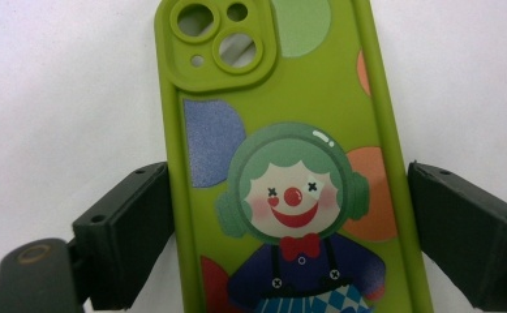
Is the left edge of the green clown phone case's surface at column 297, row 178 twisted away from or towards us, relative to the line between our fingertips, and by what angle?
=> away by 1°
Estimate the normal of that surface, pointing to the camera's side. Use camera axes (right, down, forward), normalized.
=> x=-0.06, y=-0.13, z=-0.99
